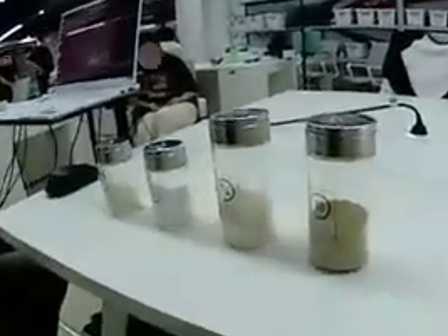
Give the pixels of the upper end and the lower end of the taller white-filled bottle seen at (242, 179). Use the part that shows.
(237, 108) and (247, 249)
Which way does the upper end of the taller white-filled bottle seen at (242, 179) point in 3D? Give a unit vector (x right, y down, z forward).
[-0.08, -0.96, -0.28]
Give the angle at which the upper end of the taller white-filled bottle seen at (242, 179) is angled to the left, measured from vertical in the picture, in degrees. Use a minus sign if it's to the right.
4
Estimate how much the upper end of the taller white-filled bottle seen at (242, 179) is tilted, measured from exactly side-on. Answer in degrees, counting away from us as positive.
-19
